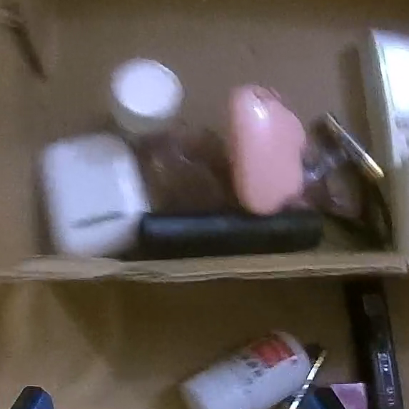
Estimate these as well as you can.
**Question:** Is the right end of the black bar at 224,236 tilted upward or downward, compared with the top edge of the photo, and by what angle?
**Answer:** 2° up

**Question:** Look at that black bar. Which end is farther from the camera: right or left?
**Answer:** right

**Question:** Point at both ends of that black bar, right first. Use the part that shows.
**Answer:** 324,232 and 124,240

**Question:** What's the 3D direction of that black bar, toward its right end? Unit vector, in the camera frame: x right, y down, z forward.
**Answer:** [0.91, -0.01, 0.41]

